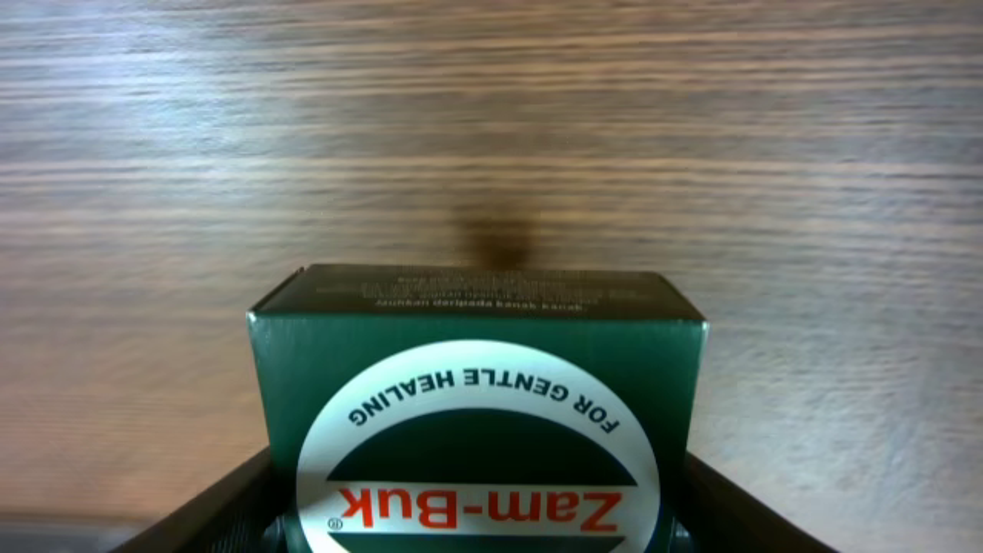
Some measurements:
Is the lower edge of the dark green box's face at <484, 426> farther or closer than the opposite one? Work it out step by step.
Normal (right, down, forward): (-0.01, 0.28, -0.96)
Result: Farther.

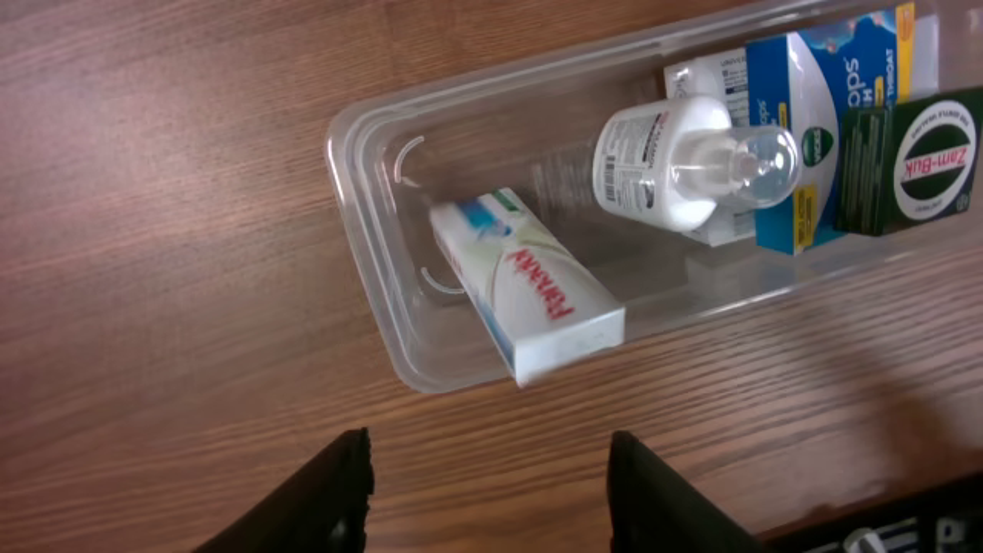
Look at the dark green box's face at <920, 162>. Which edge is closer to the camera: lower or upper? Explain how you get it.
Normal (right, down, forward): (0.30, 0.26, -0.92)
Result: Upper.

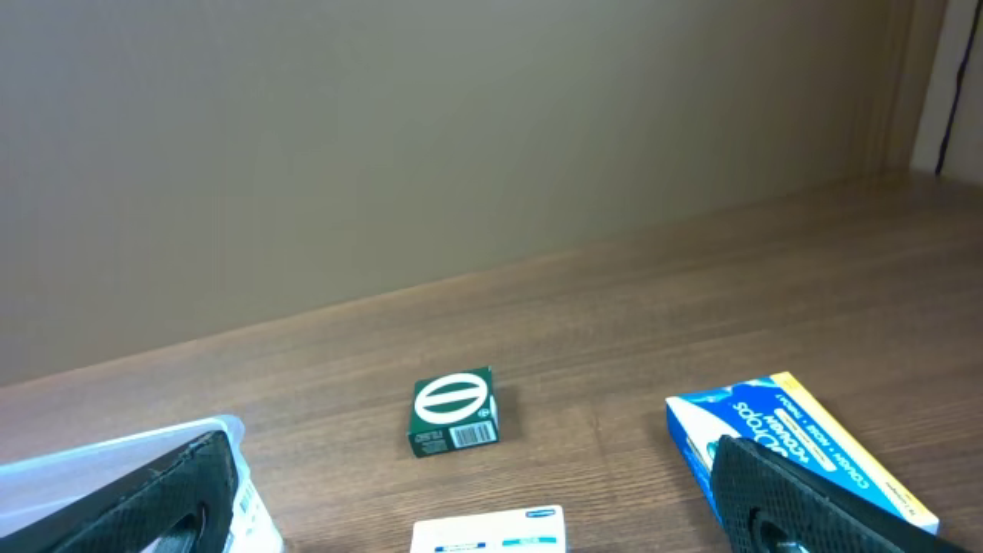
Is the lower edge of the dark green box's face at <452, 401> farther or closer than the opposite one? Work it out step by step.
Normal (right, down, forward): (-0.21, -0.86, -0.47)
Result: Closer.

